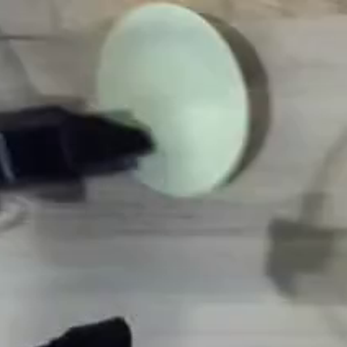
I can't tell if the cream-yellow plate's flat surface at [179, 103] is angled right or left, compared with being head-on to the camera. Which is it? left
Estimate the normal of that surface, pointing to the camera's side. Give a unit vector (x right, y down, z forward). x=-0.37, y=0.06, z=-0.93
